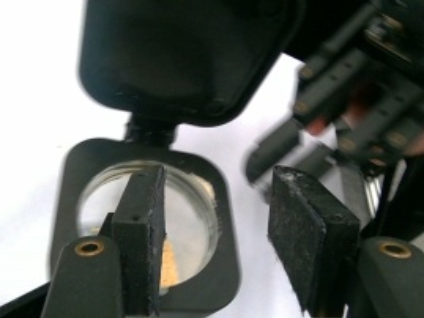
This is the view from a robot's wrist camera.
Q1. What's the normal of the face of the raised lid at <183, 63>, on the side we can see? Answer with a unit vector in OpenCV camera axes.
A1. [0.09, 0.78, -0.62]

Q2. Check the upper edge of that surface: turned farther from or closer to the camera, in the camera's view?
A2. Closer

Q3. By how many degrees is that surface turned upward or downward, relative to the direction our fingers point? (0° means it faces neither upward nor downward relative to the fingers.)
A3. Down by 39 deg

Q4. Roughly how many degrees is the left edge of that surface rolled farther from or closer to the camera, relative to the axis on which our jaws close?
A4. Closer by 3 deg

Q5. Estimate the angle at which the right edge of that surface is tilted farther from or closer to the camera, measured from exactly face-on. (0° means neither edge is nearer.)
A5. Farther by 3 deg

